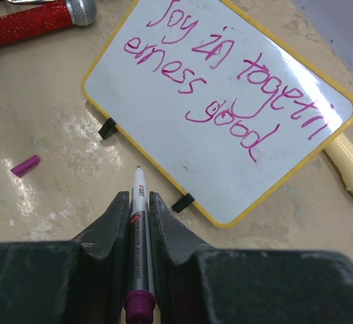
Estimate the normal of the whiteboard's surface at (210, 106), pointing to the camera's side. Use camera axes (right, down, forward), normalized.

[-0.26, 0.11, -0.96]

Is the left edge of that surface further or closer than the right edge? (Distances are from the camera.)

Further

